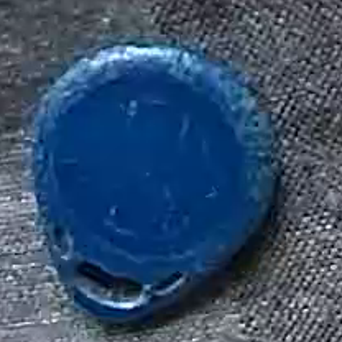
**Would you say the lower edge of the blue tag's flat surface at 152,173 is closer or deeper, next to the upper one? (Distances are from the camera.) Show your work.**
Normal (right, down, forward): x=-0.08, y=0.30, z=-0.95
Result: Deeper

